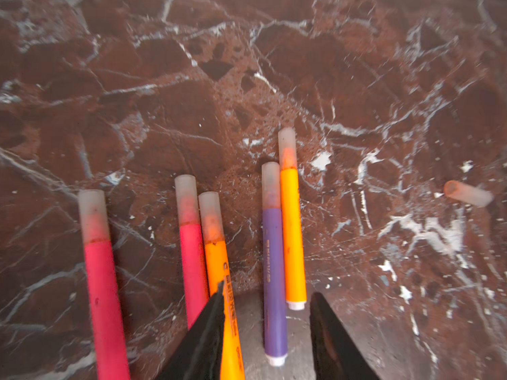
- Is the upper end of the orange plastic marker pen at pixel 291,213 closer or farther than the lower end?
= Farther.
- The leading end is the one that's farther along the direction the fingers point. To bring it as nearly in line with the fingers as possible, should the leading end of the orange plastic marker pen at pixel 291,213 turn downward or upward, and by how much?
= Turn it 46° down.
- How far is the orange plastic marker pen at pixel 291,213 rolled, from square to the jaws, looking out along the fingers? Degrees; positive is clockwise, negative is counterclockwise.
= -3
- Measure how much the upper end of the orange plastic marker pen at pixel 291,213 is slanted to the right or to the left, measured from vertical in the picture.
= 4° left.
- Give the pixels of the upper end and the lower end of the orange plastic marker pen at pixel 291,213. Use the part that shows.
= 285,127 and 298,310
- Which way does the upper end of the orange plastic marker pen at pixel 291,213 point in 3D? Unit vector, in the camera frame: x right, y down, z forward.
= [-0.03, -0.97, 0.25]
